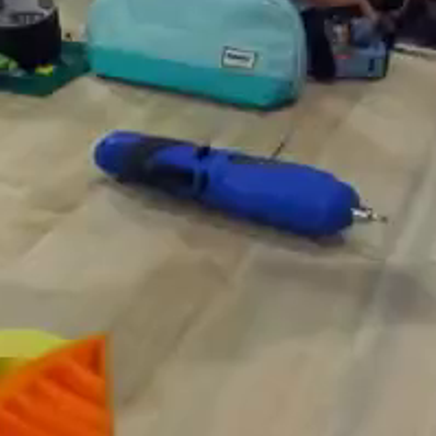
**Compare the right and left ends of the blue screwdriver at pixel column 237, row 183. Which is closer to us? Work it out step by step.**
Ends: left column 95, row 145; right column 383, row 223
Axis, right to left (right, down, forward): x=-0.87, y=-0.27, z=0.42
Result: the right end

